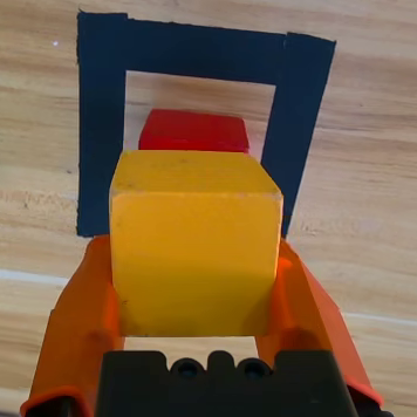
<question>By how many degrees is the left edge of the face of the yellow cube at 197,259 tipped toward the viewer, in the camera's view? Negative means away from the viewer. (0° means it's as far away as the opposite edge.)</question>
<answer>5</answer>
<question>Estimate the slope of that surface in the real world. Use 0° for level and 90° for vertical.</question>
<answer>9°.</answer>
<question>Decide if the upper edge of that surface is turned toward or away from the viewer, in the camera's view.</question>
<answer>Toward.</answer>
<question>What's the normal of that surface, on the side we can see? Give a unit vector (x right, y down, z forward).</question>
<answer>(0.10, 0.33, -0.94)</answer>
